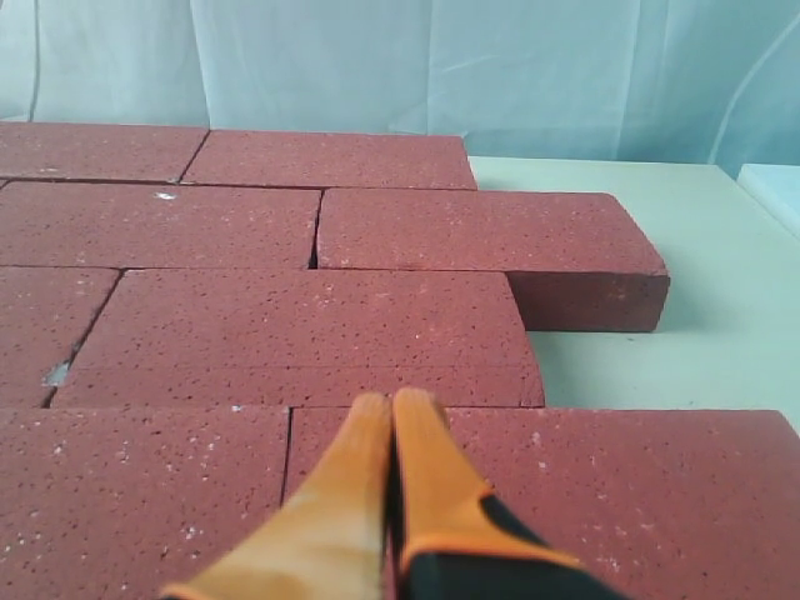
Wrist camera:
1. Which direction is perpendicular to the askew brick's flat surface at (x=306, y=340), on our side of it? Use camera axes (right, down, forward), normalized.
x=0.04, y=-0.80, z=-0.59
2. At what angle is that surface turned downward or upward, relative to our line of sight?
Upward by 50°
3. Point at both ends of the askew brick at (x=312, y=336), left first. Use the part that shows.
(x=56, y=343) and (x=539, y=331)
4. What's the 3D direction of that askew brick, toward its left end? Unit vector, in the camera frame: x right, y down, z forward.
x=-0.99, y=0.02, z=-0.10
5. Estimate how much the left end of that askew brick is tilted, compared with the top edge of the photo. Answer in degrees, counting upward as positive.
-1
